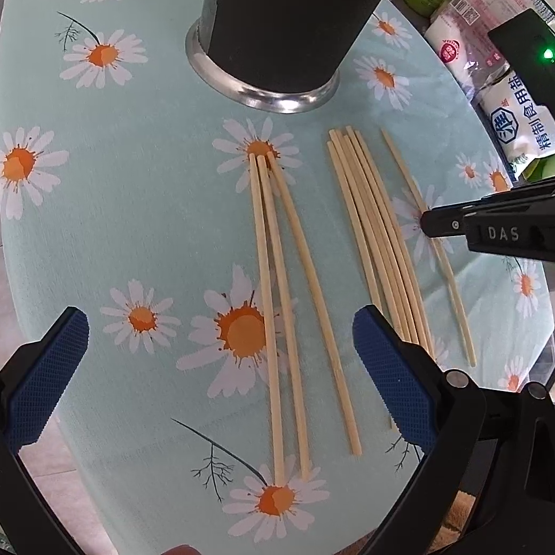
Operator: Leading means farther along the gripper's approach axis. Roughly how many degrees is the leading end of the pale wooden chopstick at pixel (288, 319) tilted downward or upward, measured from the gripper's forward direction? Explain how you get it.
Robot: Ends: upper (260, 155); lower (306, 480)
Axis, lower to upper (right, down, forward): (-0.16, -0.98, 0.10)
Fingers: (-0.16, -0.43, 0.89)
Result: 57° upward
